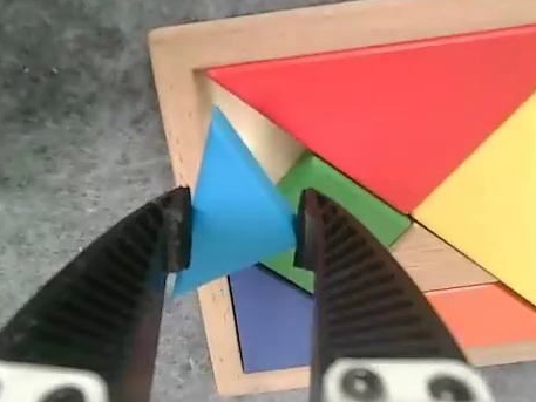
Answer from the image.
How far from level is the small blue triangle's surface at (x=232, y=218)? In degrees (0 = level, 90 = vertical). 12°
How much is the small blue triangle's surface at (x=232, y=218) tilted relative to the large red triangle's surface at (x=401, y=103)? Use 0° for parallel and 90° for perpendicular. 8°
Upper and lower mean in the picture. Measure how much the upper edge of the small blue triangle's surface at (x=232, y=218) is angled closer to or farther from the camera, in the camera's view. 27° closer to the camera
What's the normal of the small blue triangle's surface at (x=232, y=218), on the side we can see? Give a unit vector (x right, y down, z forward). x=-0.07, y=0.43, z=-0.90
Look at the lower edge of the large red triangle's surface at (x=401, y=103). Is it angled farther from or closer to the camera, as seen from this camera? farther from the camera
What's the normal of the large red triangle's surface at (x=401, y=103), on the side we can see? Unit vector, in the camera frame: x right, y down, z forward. x=0.06, y=0.47, z=-0.88
